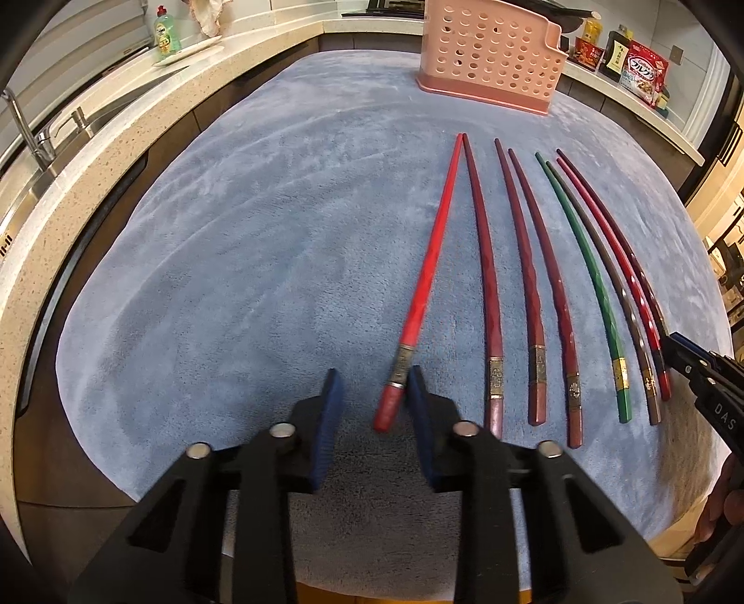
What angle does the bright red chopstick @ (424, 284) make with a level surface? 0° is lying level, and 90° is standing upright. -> 0 degrees
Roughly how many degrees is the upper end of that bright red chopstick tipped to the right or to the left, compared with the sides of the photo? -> right by 15 degrees
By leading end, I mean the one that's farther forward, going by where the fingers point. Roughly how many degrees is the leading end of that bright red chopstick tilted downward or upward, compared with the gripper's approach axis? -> up by 48 degrees
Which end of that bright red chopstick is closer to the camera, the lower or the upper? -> lower
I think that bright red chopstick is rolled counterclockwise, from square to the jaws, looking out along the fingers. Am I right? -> nope
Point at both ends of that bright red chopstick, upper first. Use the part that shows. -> (460, 133) and (379, 433)
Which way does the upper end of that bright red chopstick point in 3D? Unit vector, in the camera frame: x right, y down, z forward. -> [0.31, -0.85, 0.43]
